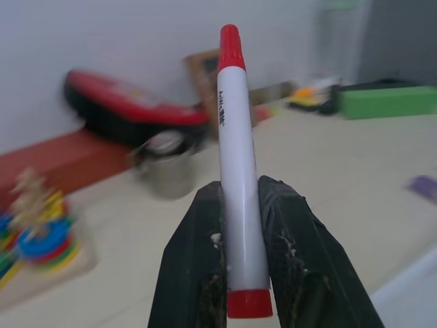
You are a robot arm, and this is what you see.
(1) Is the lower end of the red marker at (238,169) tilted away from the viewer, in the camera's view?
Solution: no
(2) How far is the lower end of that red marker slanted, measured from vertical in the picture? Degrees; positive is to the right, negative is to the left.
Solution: 5
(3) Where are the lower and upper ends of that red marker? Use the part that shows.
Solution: (250,318) and (226,25)
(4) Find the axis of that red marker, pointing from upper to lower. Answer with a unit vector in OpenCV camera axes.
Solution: x=0.03, y=0.85, z=-0.52
